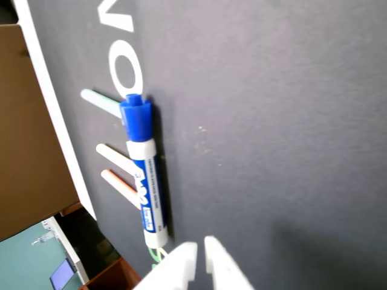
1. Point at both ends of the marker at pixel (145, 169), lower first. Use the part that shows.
(159, 247) and (132, 94)
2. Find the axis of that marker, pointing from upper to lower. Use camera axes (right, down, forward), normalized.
x=0.05, y=0.91, z=0.41
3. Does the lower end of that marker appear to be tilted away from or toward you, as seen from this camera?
away
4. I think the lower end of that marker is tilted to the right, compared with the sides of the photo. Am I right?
yes
